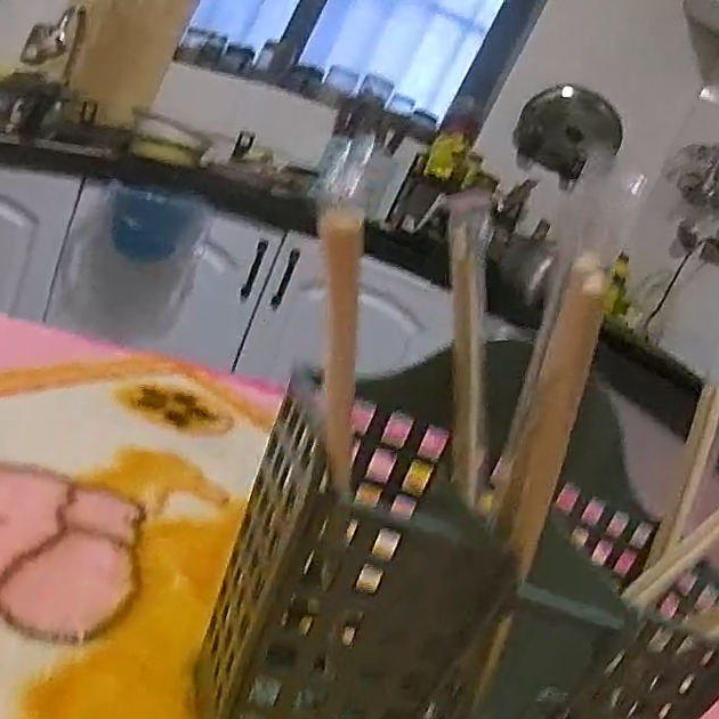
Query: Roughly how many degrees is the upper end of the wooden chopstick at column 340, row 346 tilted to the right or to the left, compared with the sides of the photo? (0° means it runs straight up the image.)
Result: Right by 1°
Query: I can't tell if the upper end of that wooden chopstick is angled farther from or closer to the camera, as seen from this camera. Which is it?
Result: Closer
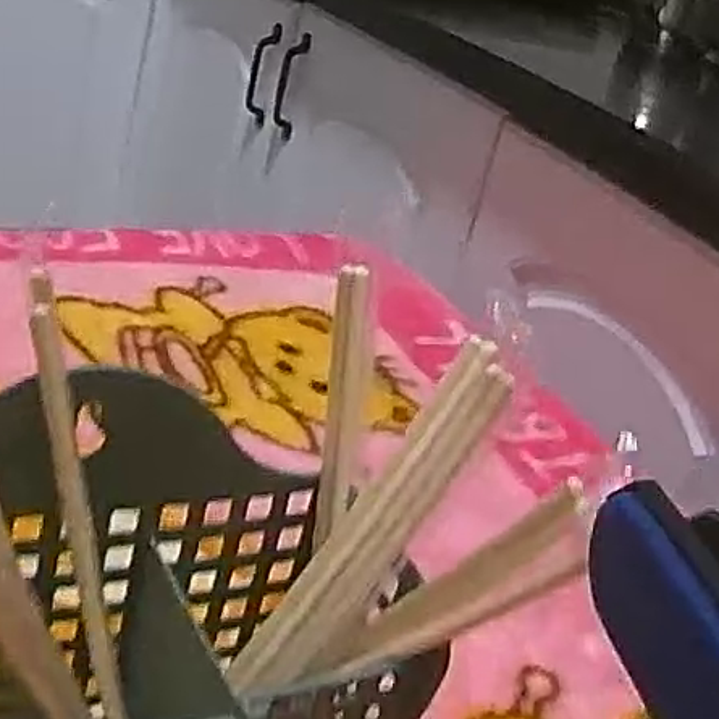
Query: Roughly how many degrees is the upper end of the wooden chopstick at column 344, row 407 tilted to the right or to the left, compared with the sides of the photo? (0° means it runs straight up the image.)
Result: Right by 7°
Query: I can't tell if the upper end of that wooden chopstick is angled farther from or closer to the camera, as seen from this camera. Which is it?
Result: Closer
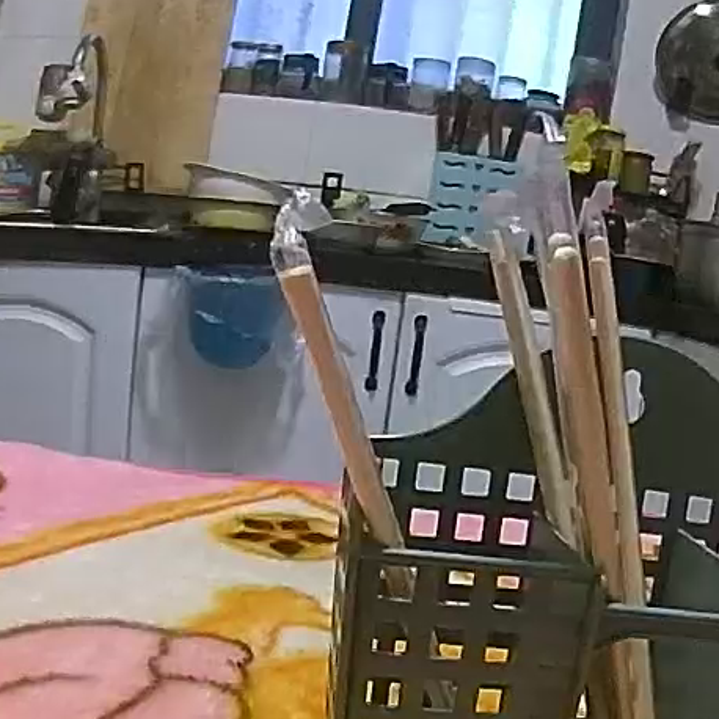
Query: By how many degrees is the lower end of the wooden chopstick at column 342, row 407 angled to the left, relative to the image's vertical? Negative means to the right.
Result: -19
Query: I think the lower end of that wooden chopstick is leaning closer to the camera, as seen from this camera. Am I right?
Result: No
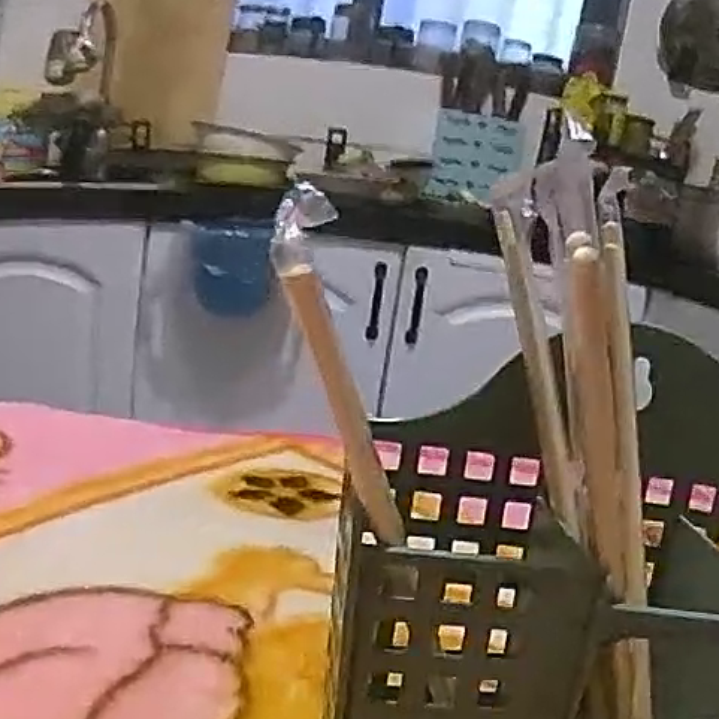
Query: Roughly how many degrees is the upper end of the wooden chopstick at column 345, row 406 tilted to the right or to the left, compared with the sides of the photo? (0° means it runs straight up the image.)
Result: Left by 18°
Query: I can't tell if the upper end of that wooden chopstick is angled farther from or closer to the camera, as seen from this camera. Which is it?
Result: Closer
